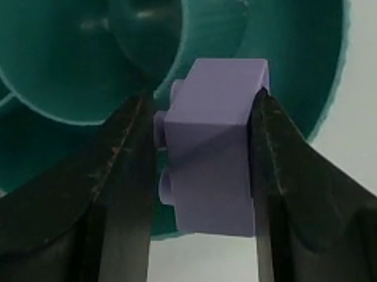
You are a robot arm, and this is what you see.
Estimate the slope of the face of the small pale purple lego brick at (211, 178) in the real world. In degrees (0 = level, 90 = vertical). 21°.
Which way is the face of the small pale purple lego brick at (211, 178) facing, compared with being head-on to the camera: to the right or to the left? Left.
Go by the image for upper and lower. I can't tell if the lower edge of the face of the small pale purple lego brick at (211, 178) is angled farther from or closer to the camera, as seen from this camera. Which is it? Farther.
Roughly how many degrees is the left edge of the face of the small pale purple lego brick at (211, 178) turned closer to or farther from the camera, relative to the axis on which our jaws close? 9° farther.
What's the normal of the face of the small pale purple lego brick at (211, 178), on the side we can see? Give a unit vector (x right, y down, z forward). x=-0.21, y=0.54, z=-0.81
